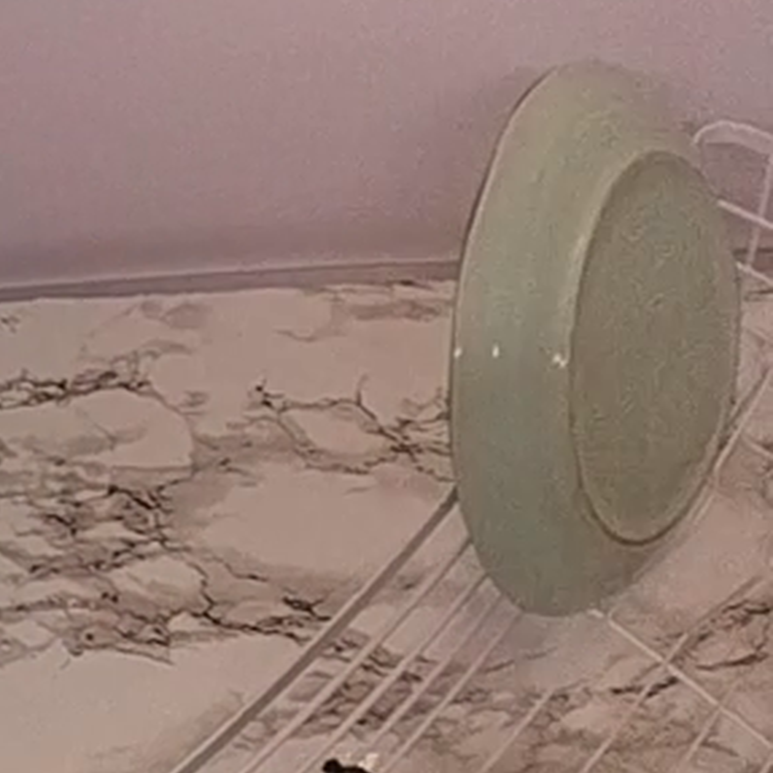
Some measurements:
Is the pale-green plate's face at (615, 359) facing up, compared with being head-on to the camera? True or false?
false
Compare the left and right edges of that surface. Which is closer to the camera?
left
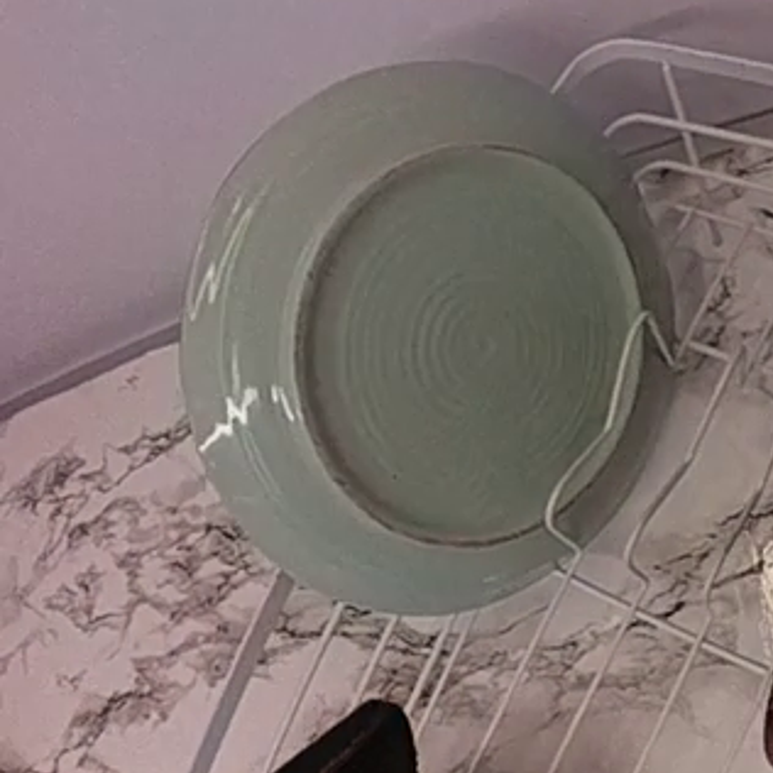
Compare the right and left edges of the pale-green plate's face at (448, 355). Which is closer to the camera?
left
